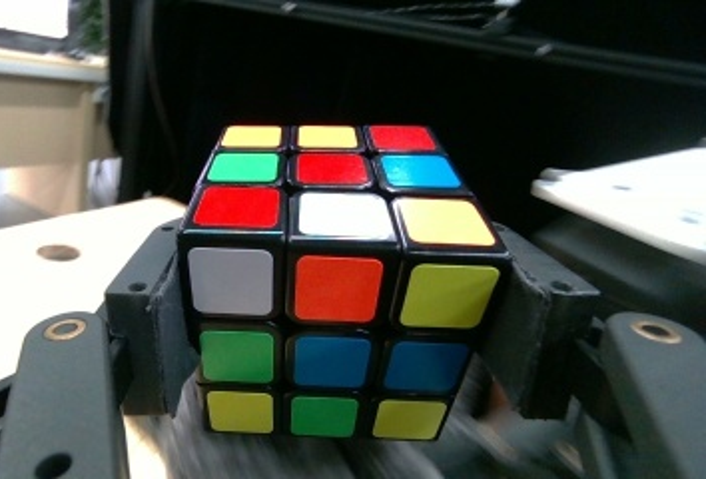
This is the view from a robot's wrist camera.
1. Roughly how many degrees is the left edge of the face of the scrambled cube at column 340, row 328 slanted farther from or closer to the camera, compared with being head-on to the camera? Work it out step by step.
Normal (right, down, forward): (0.08, 0.51, -0.86)
Result: 4 degrees closer to the camera
